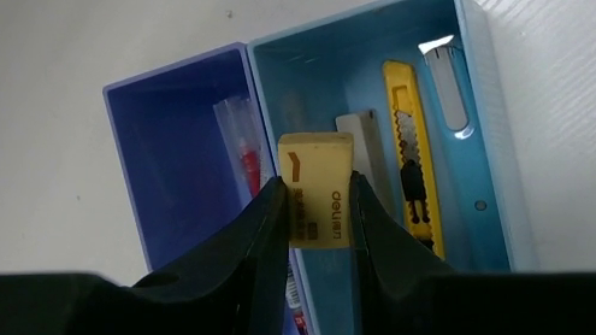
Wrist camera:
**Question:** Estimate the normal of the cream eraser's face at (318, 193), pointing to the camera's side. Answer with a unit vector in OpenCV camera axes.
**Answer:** x=-0.12, y=0.15, z=-0.98

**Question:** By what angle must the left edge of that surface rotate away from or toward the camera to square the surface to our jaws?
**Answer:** turn it 2° toward the camera

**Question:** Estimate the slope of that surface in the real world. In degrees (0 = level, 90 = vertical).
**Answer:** 22°

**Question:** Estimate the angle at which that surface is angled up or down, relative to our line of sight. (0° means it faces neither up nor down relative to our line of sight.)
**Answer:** 12° down

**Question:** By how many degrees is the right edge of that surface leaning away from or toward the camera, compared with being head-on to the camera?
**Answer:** 5° toward the camera

